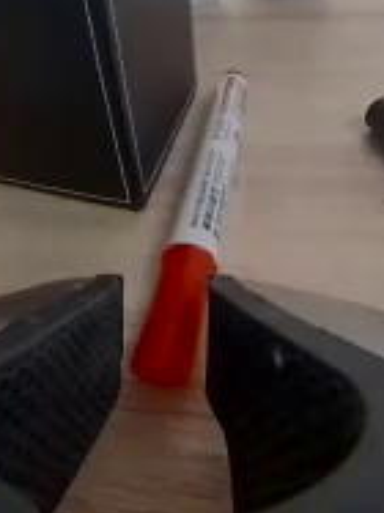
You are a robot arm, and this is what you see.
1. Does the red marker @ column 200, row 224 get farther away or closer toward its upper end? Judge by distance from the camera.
Farther away
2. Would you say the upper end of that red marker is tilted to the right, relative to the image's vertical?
Yes
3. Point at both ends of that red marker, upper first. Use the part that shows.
column 237, row 72 and column 155, row 385
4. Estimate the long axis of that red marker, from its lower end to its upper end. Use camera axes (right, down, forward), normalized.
x=0.22, y=-0.80, z=0.55
